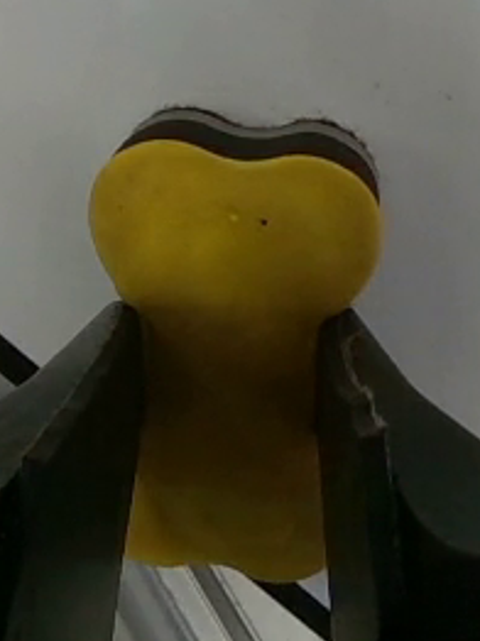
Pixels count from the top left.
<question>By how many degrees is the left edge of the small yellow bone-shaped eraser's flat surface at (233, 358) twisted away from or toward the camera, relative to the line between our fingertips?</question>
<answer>2° away from the camera</answer>
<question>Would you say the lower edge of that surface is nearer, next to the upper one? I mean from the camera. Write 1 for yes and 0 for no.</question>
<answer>0</answer>
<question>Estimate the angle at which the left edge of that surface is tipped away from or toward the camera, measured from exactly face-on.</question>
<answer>5° away from the camera</answer>
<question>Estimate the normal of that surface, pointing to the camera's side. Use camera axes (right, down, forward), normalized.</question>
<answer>[-0.07, 0.44, -0.89]</answer>
